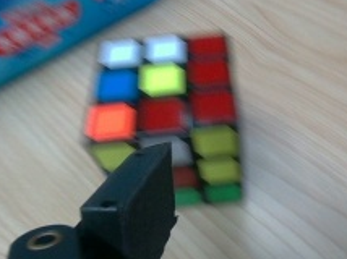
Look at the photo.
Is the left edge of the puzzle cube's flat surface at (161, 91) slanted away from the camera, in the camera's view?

Yes.

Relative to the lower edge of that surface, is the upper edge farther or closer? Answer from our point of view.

Farther.

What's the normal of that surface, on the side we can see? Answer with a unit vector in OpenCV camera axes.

(-0.20, -0.62, -0.76)

